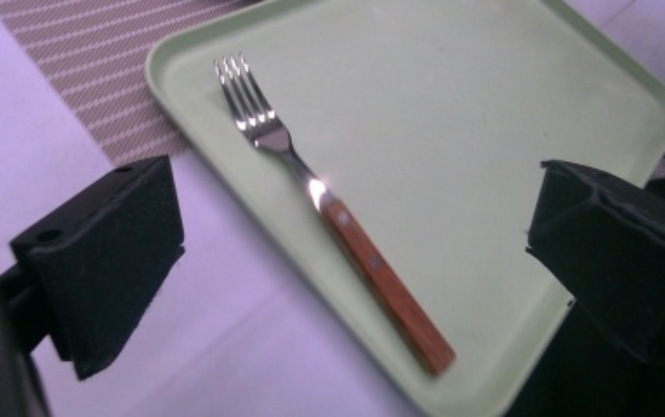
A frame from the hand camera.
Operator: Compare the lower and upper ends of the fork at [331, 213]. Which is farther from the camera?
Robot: Upper
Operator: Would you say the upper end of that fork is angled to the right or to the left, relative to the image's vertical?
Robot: Left
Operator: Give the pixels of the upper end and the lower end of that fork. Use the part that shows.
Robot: [215, 60] and [448, 367]
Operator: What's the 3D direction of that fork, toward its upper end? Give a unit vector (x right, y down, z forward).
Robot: [-0.59, -0.77, 0.24]
